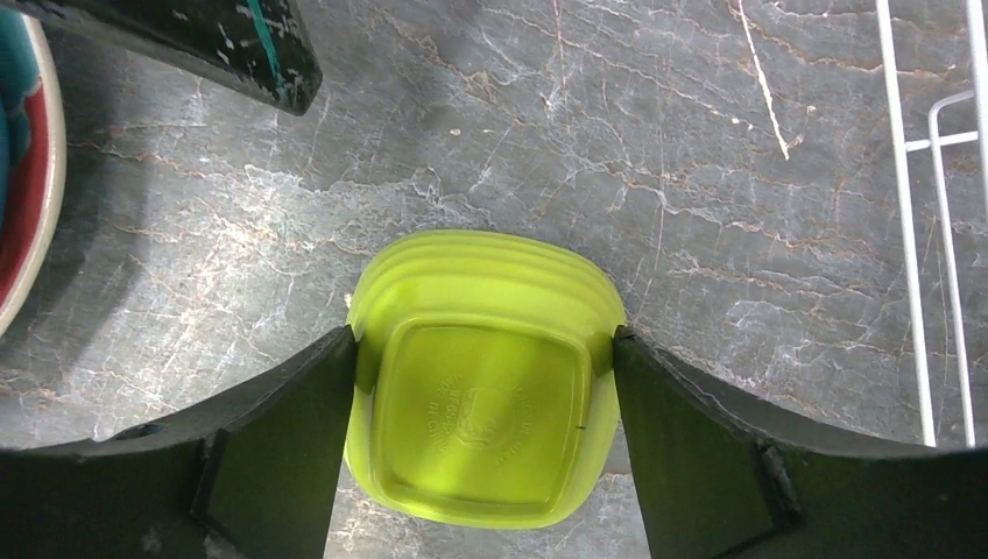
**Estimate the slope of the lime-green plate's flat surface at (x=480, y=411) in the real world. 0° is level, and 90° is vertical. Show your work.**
Normal (right, down, forward): [0.04, 0.12, -0.99]
Up: [0.13, 0.03, -0.99]
Result: 7 deg.

